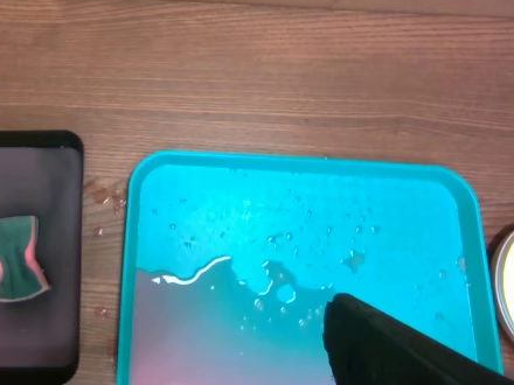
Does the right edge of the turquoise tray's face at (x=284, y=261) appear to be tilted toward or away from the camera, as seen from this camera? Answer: away
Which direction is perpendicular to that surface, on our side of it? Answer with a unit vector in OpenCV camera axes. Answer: [0.29, -0.18, -0.94]
